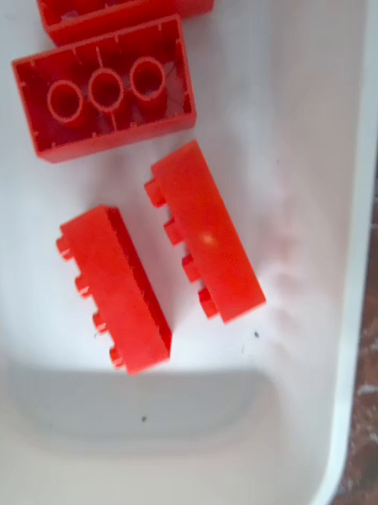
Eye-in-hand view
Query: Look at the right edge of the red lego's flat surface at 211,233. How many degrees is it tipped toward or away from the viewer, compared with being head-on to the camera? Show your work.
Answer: Normal (right, down, forward): [0.01, 0.09, -1.00]
Result: 4 deg away
